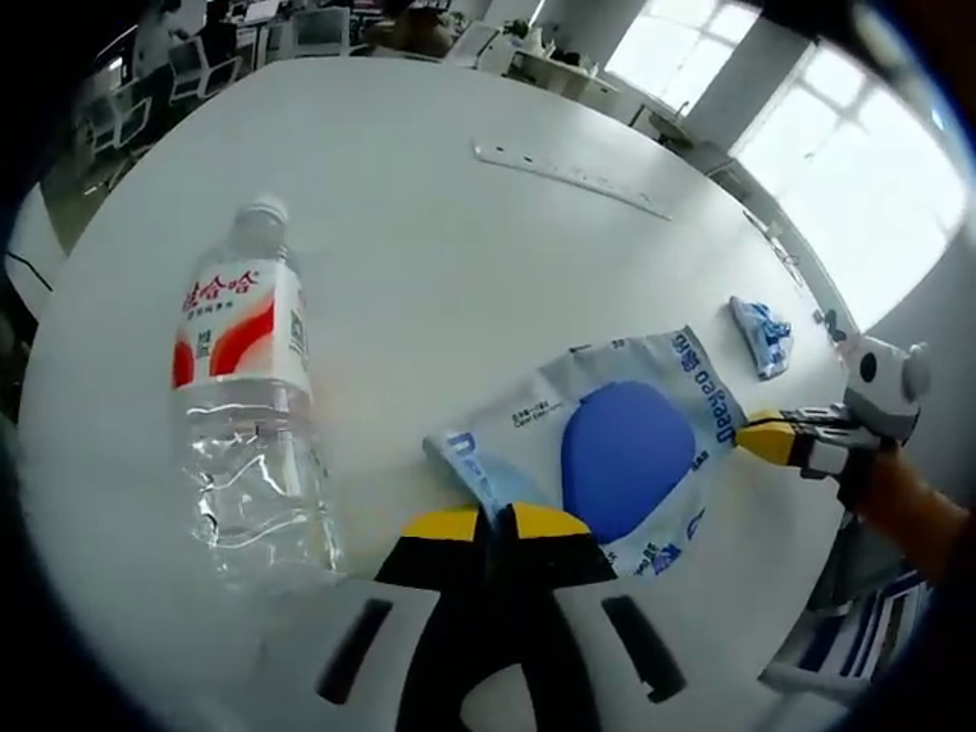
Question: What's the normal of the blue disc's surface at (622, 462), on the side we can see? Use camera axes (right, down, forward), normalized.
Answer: x=0.30, y=-0.43, z=-0.85

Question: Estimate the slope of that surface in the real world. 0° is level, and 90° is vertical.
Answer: 2 degrees

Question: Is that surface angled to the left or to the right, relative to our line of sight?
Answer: right

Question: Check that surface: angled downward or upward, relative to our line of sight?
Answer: up

